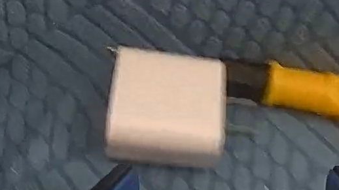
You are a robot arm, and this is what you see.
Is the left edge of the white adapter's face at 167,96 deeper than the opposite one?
No
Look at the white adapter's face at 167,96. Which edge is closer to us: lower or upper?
The lower edge
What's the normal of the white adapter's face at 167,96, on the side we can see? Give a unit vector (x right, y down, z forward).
[0.17, -0.40, -0.90]
